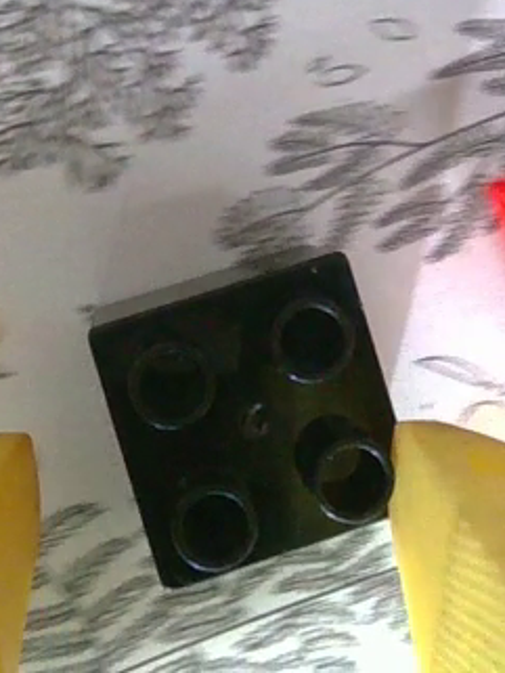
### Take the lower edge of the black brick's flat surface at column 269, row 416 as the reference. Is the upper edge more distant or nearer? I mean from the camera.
Nearer.

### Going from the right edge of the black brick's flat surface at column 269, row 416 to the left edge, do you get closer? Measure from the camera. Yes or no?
Yes.

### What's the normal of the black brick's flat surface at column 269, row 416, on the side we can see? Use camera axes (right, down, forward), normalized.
(0.20, 0.12, -0.97)

